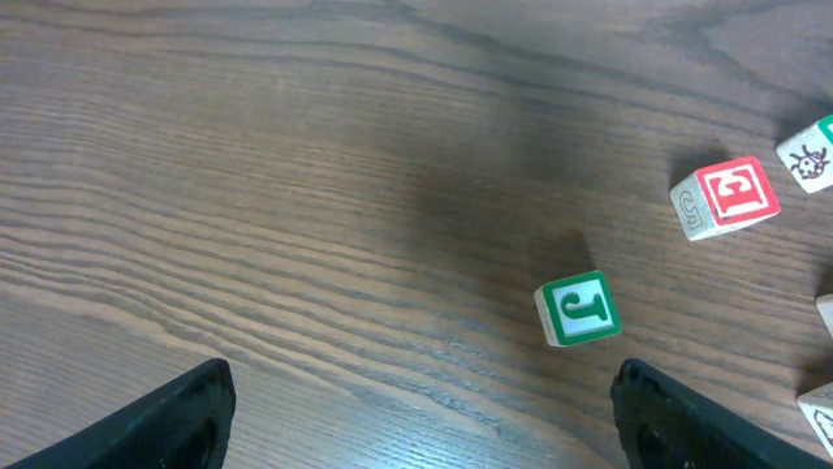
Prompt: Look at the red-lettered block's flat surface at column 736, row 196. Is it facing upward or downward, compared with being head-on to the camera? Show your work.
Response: Normal (right, down, forward): (-0.15, -0.23, -0.96)
Result: up

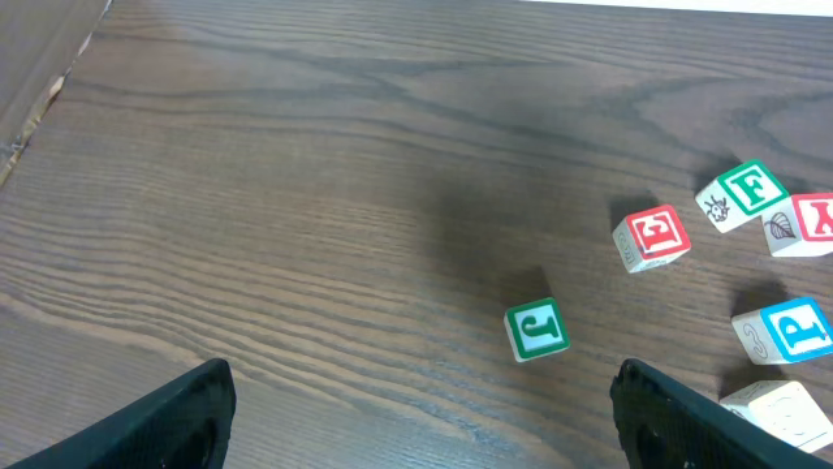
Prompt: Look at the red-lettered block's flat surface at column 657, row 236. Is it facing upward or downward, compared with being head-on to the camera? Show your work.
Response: Normal (right, down, forward): (-0.17, -0.33, -0.93)
Result: up

